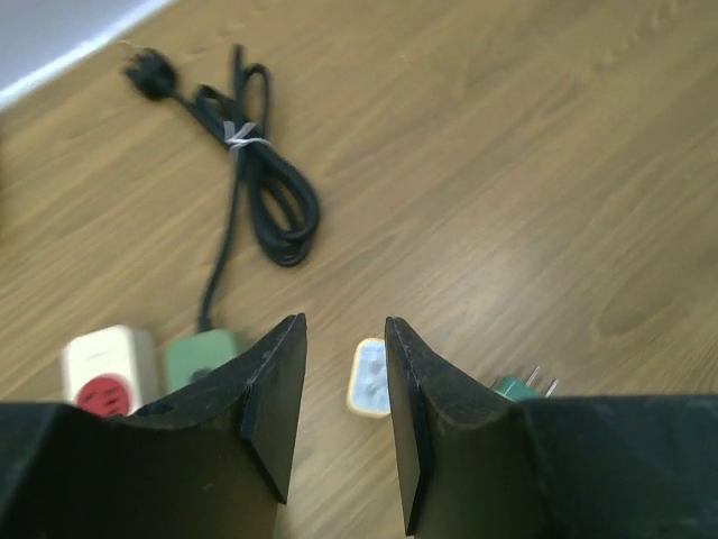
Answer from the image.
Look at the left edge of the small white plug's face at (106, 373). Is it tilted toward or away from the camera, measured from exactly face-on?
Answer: Away
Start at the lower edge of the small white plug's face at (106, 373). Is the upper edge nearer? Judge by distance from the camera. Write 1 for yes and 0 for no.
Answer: 0
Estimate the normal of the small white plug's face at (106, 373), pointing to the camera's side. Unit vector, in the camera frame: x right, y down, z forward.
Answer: x=-0.08, y=-0.33, z=-0.94
